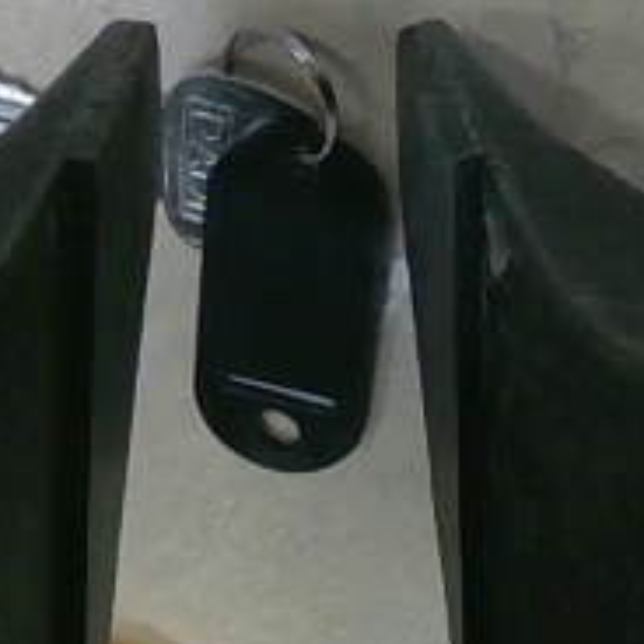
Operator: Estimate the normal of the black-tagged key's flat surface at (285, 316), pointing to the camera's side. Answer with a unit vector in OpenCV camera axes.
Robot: (-0.22, 0.52, -0.83)
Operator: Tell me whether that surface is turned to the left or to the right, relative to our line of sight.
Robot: to the left
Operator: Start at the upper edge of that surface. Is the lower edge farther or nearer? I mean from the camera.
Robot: farther
